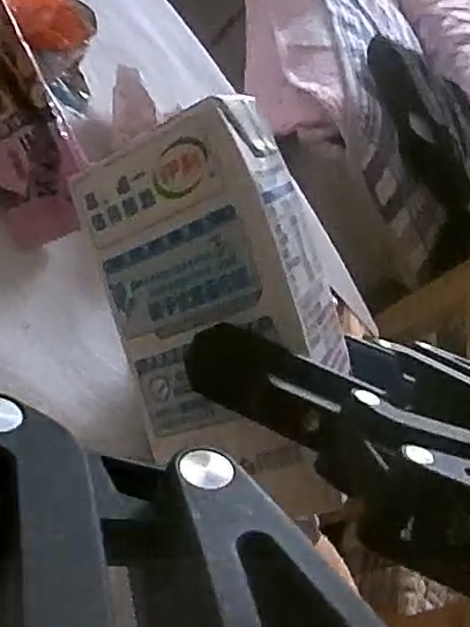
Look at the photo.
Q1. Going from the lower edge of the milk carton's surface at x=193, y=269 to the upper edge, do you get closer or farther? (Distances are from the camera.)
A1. closer

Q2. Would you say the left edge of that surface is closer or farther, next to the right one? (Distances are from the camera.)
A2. farther

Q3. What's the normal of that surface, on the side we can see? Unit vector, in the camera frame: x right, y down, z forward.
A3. [-0.32, 0.22, -0.92]

